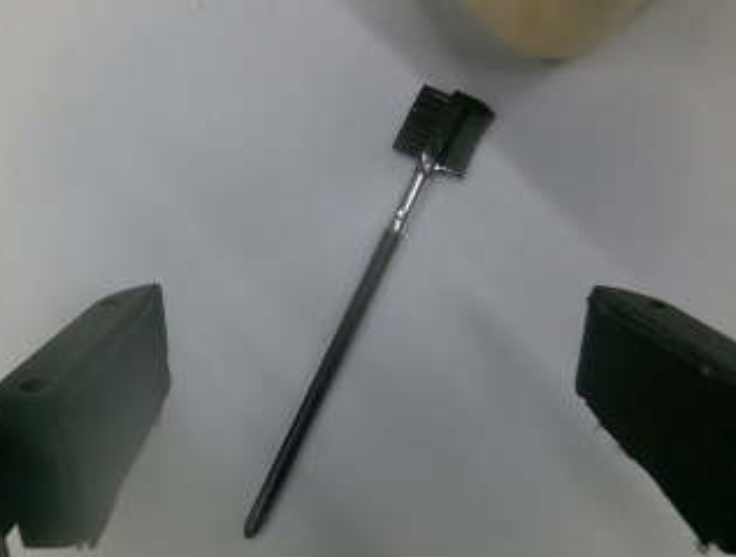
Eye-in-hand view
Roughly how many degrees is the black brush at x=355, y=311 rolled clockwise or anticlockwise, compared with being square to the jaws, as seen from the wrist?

26° clockwise.

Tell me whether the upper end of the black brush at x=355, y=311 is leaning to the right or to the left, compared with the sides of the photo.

Right.

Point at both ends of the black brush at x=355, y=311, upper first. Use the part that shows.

x=460, y=92 and x=247, y=537

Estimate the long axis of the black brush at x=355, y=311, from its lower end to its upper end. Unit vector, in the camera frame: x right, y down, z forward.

[0.43, -0.90, -0.03]

